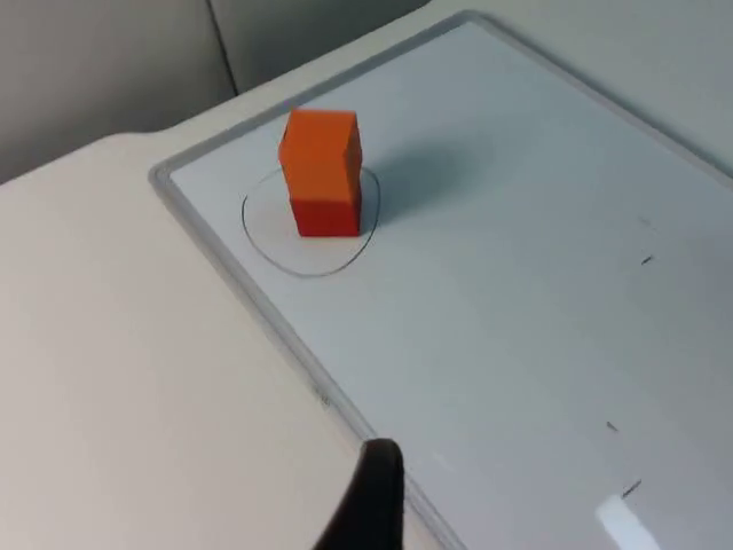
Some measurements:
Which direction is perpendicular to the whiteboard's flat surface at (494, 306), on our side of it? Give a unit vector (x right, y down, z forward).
(-0.09, -0.61, -0.79)
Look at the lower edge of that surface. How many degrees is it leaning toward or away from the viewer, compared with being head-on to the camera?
Toward by 35°
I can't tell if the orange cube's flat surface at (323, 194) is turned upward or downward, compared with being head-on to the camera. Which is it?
Down
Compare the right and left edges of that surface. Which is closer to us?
Right
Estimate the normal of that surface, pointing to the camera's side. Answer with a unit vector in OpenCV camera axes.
(-0.09, 0.84, -0.54)
